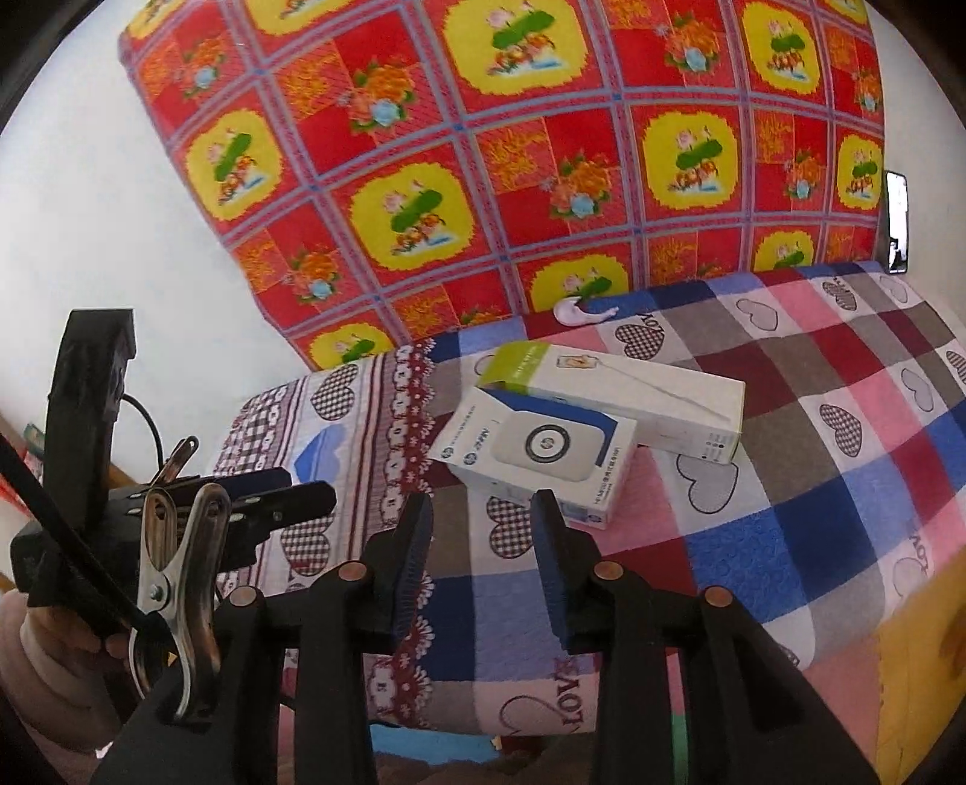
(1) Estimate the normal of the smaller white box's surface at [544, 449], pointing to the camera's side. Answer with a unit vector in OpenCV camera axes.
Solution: [-0.32, -0.65, -0.69]
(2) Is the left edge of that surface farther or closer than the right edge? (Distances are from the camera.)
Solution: farther
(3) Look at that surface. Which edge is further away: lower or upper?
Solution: upper
